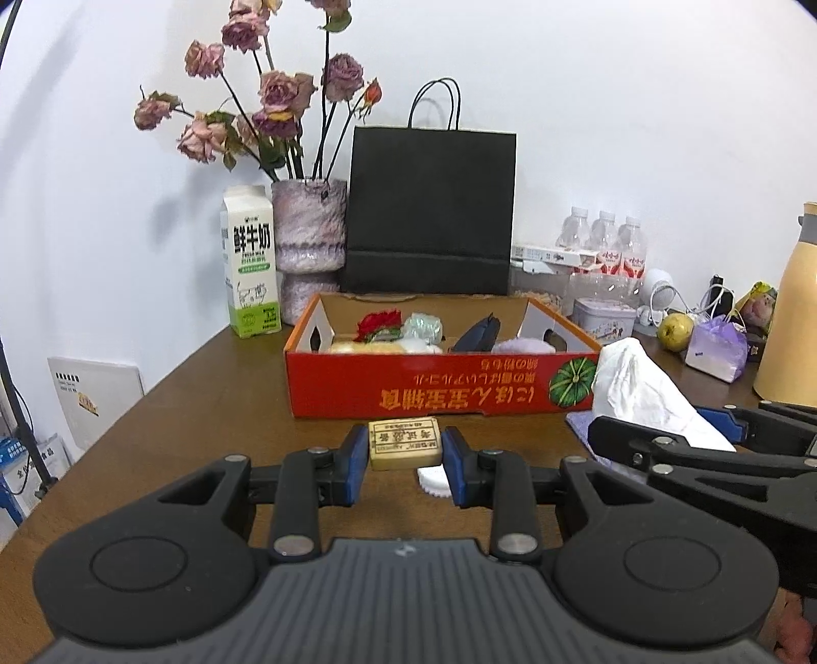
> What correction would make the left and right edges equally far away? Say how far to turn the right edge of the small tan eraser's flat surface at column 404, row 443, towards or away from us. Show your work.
Normal (right, down, forward): [0.00, -0.80, -0.60]
Result: 0 degrees.
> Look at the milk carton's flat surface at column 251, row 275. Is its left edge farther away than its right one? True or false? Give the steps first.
Normal (right, down, forward): [0.60, 0.27, -0.75]
Result: False.
